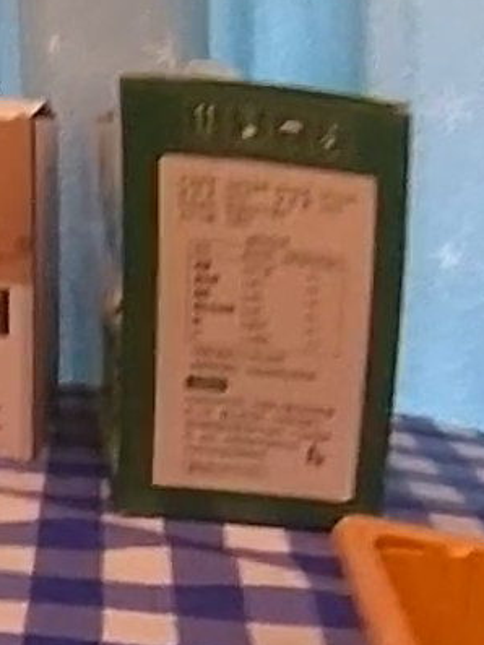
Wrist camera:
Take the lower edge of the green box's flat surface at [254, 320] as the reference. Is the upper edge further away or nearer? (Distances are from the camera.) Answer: Nearer.
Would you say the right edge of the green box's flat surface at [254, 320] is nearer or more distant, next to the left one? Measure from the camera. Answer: More distant.
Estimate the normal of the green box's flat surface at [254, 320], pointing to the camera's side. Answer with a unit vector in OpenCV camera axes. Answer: x=0.16, y=0.17, z=-0.97
